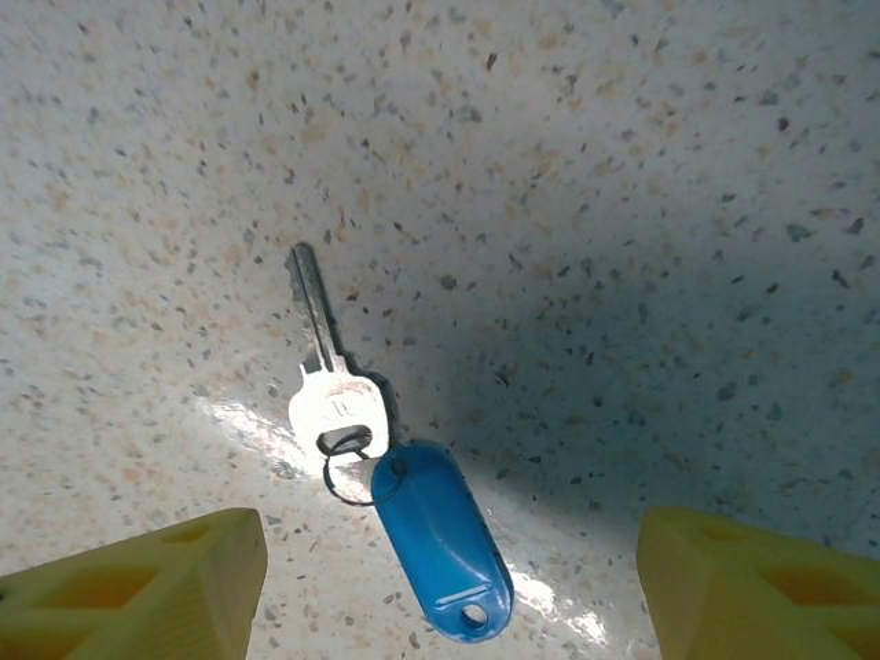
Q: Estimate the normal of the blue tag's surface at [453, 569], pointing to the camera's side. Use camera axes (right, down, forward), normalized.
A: [-0.15, 0.08, -0.99]
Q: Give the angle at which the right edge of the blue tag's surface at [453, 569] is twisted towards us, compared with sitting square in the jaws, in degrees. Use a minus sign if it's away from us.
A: 8
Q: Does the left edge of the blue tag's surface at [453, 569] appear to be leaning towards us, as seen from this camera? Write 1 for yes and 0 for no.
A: 0
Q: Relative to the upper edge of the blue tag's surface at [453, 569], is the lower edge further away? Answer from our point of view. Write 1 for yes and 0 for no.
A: 1
